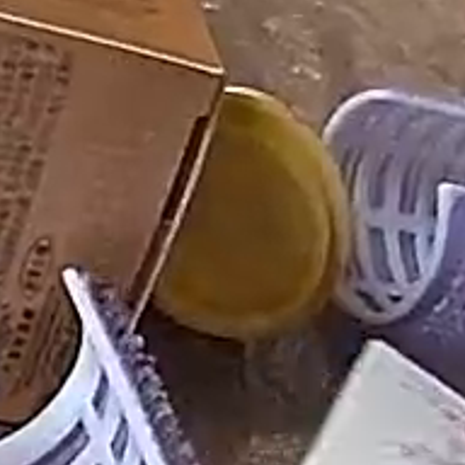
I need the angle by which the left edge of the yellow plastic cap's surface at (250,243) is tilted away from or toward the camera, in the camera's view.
toward by 5 deg
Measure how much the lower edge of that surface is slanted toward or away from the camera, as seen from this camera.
away by 15 deg
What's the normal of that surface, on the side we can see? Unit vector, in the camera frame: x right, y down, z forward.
x=0.08, y=0.25, z=-0.96
